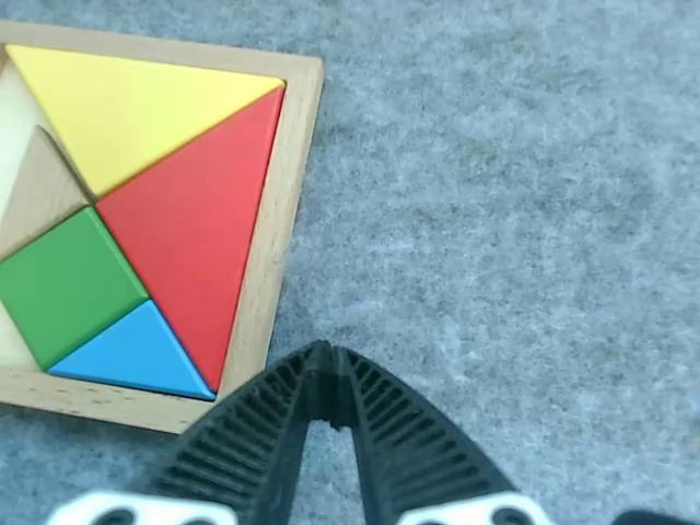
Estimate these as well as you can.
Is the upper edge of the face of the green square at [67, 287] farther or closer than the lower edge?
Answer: Farther.
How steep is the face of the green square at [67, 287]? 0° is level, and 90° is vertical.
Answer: 0°.
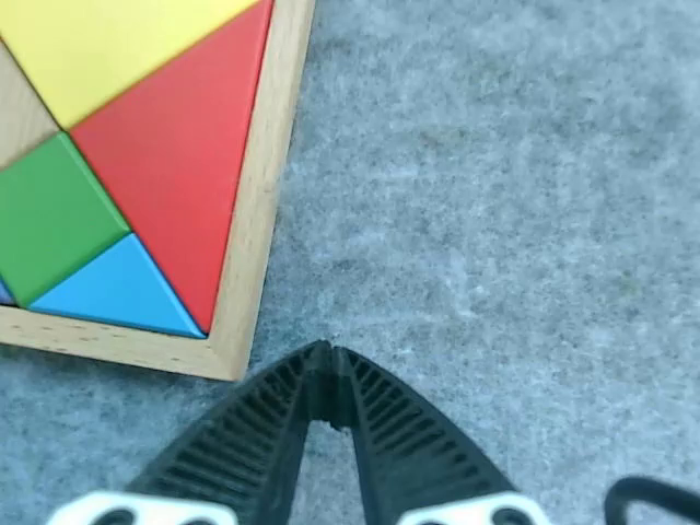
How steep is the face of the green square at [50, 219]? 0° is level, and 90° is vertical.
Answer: 0°.
